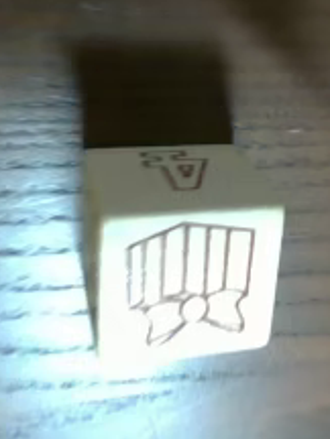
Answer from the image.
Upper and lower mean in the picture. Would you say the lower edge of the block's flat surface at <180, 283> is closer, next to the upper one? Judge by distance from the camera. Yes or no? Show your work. Normal (right, down, forward): x=0.20, y=0.50, z=-0.84
Result: No
